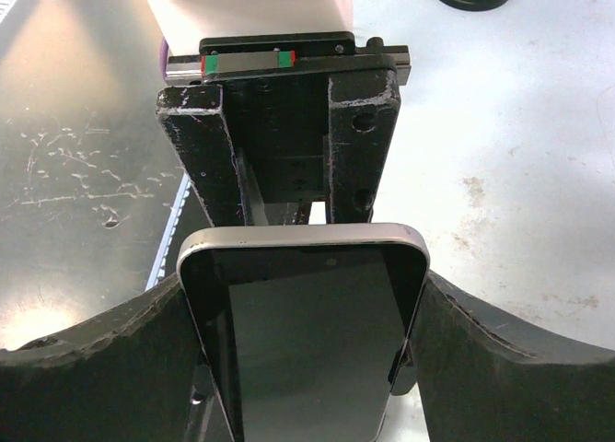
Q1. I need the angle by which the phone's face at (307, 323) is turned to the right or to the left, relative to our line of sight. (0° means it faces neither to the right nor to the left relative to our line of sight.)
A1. 4° to the right.

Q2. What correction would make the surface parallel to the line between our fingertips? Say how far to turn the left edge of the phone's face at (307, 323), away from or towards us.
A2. Turn it 2° away from us.

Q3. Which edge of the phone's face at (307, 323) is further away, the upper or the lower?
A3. The lower edge.

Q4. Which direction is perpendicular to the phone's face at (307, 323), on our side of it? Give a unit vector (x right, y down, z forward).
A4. [0.04, 0.62, -0.78]

